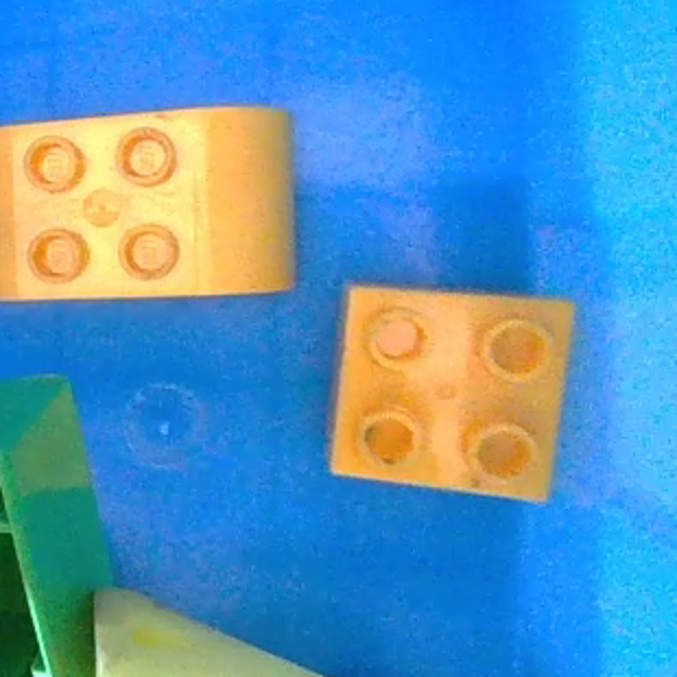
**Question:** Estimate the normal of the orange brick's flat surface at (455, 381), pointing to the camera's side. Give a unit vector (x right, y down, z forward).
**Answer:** (-0.01, 0.13, -0.99)

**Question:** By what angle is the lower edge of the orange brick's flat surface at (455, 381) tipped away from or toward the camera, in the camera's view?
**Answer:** 10° away from the camera

